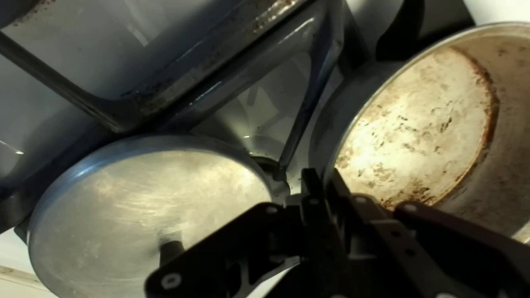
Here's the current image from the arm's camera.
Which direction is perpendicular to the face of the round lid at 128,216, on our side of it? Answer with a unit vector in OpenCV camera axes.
[0.30, 0.48, -0.82]
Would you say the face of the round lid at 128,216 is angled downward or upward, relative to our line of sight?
Down
